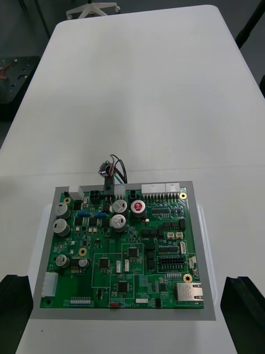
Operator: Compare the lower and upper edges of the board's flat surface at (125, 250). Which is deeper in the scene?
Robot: the upper edge
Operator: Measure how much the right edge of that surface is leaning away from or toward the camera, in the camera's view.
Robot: toward the camera by 7 degrees
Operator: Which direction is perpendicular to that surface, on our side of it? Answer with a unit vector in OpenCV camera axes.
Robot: [-0.09, -0.53, -0.84]
